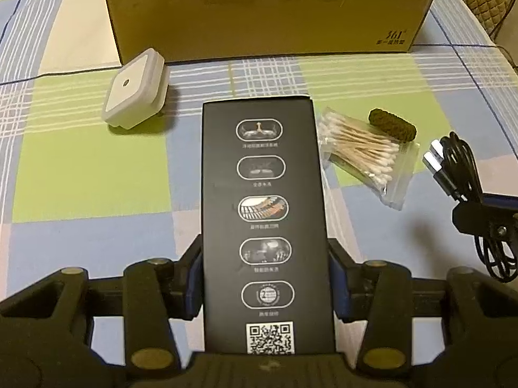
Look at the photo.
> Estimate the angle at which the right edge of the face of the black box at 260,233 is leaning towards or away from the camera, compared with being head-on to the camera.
0 degrees.
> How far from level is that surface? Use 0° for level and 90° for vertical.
11 degrees.
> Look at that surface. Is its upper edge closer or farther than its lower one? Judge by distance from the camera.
Farther.
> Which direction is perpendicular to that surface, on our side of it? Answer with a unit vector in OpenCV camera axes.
x=0.00, y=-0.27, z=-0.96
